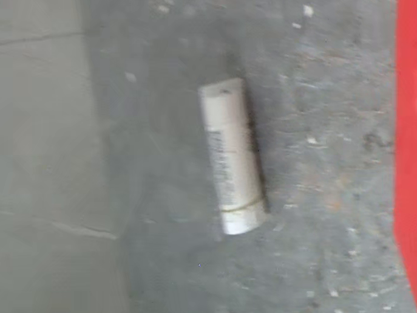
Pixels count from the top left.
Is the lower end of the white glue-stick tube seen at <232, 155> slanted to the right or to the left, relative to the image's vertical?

right

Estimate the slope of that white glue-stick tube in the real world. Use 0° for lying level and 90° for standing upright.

1 degree

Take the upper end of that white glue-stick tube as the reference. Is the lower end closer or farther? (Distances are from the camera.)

farther

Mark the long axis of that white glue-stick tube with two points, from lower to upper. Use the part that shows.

<247, 231> and <217, 82>

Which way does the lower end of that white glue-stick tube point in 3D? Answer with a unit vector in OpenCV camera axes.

x=0.26, y=0.94, z=0.20

